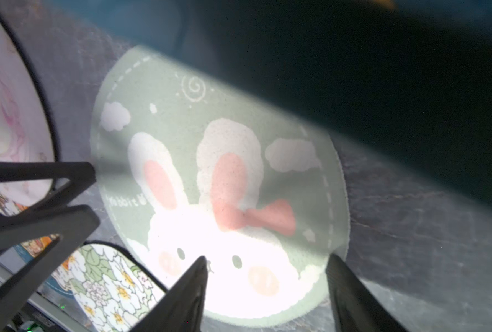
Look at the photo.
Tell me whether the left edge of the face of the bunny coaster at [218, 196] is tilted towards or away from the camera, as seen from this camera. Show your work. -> Normal (right, down, forward): [-0.40, 0.30, -0.87]
Result: Away from the camera
